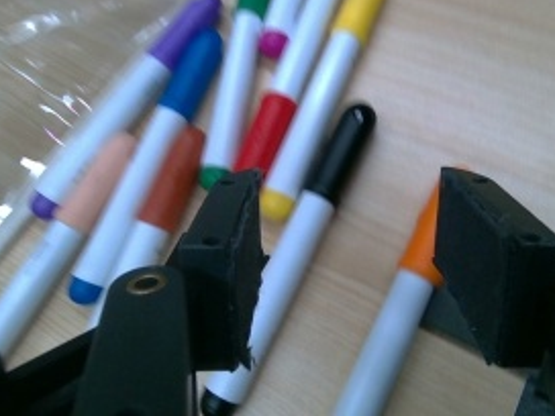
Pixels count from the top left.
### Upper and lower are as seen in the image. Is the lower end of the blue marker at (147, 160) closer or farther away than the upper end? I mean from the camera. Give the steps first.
Ends: lower (73, 301); upper (216, 31)
Axis, upper to lower (right, down, forward): x=-0.38, y=0.91, z=-0.19
Result: closer

